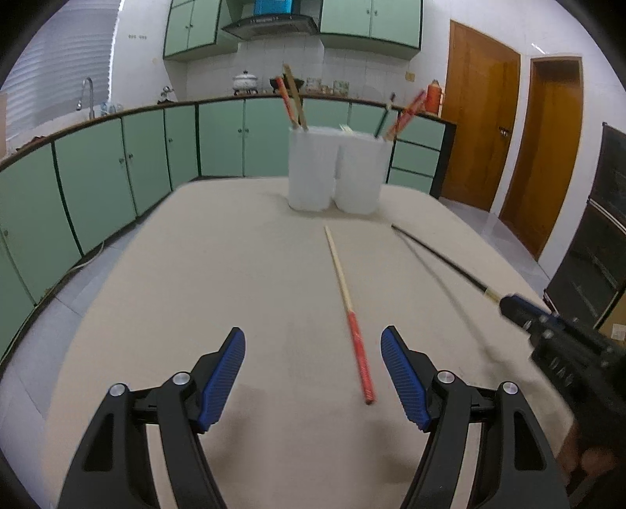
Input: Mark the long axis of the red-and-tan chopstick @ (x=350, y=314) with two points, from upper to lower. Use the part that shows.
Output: (x=326, y=225) and (x=371, y=403)
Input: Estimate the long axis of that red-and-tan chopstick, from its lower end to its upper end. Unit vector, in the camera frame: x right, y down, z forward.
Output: (-0.08, -0.56, 0.83)
